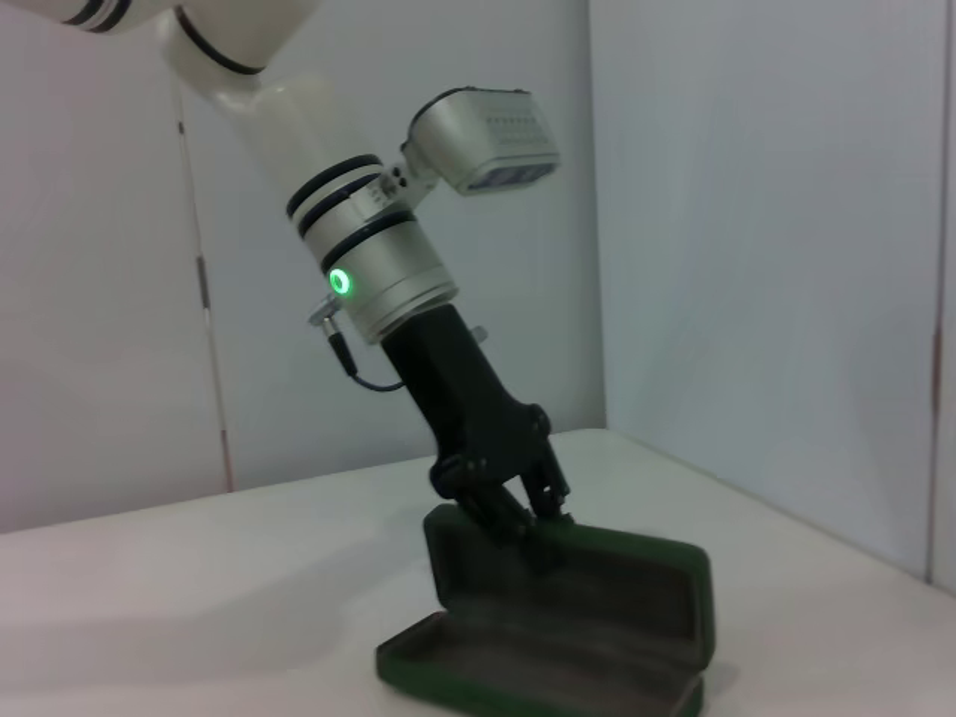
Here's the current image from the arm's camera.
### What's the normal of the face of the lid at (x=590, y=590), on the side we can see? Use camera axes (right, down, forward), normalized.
[-0.56, 0.29, -0.77]

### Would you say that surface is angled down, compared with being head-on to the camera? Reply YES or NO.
YES

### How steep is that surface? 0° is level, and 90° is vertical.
85 degrees.

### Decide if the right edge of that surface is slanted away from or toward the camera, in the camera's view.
Toward.

